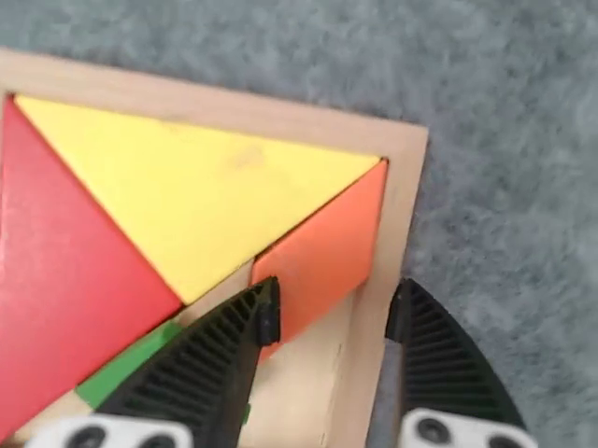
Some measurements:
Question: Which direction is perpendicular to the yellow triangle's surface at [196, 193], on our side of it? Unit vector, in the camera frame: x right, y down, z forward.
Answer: (0.13, 0.17, -0.98)

